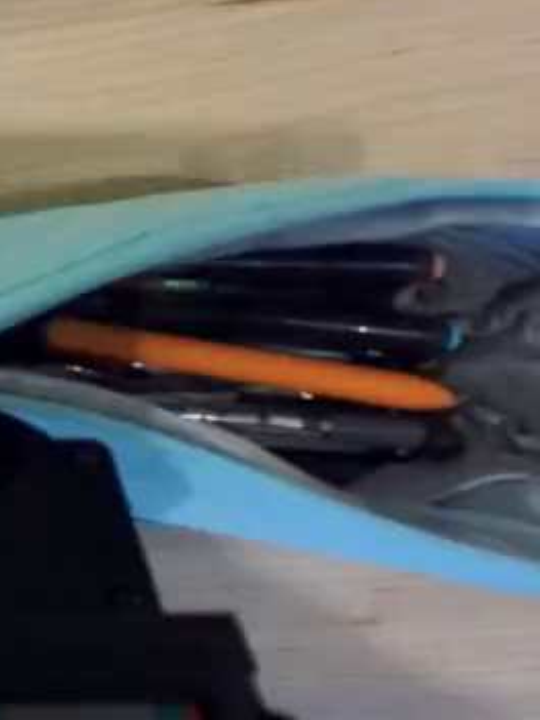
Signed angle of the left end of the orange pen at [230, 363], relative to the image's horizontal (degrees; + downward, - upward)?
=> -9
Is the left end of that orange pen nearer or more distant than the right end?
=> Nearer
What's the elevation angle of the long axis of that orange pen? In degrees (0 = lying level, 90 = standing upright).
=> 1°
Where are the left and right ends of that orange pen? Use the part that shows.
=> [45, 332] and [455, 400]
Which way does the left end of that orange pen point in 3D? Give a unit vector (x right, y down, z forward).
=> x=-0.92, y=-0.16, z=-0.36
